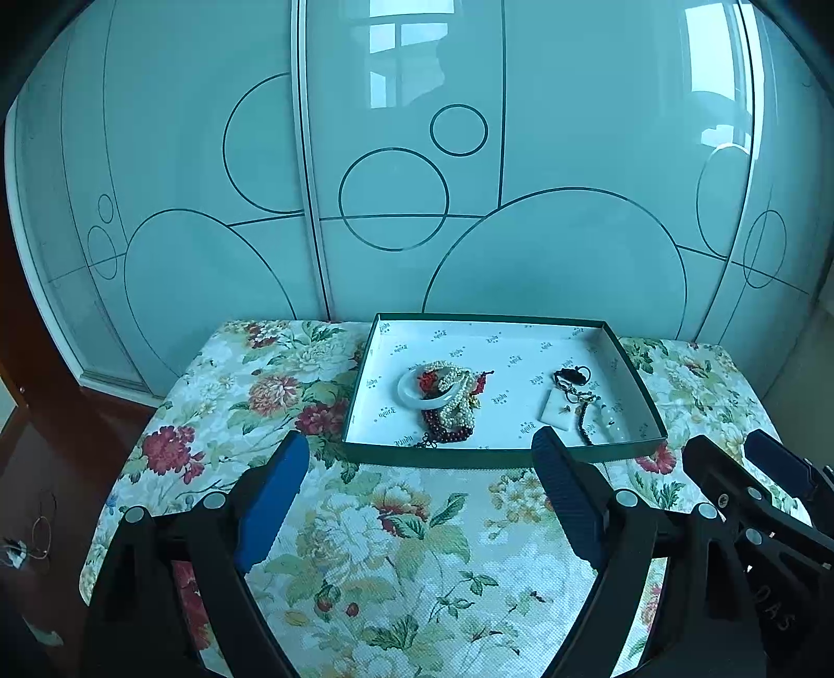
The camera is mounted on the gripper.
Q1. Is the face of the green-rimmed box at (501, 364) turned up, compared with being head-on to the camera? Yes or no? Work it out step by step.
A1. Normal (right, down, forward): (-0.02, -0.79, -0.61)
Result: Yes

